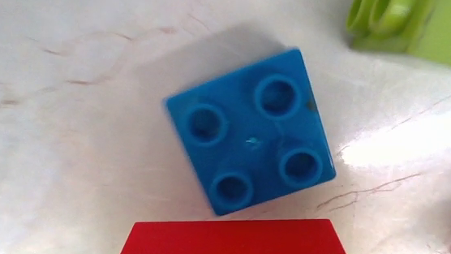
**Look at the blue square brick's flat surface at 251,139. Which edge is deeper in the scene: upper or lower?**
Lower.

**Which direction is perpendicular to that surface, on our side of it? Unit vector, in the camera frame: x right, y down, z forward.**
(-0.07, 0.13, -0.99)

